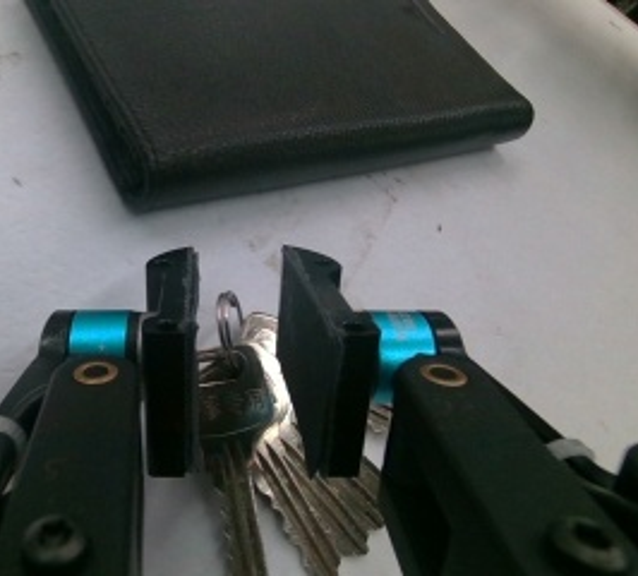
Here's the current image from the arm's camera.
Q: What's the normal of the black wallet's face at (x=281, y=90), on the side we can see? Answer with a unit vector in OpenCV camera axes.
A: x=0.51, y=-0.49, z=-0.71
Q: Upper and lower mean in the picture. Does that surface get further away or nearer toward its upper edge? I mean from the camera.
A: further away
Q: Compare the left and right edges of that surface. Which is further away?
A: right
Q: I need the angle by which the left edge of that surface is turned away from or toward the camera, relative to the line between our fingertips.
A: toward by 19°
